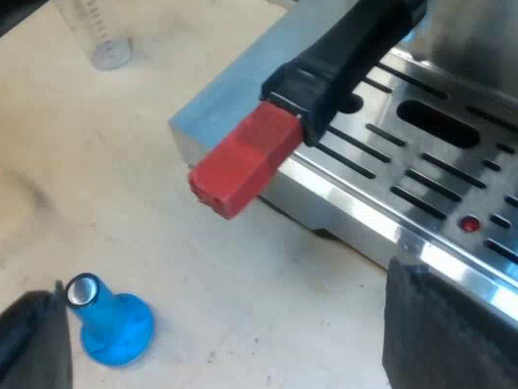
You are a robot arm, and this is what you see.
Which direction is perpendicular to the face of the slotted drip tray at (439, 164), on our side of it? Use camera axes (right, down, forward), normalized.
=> (-0.15, -0.55, -0.82)
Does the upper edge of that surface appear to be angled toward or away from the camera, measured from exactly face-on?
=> Away.
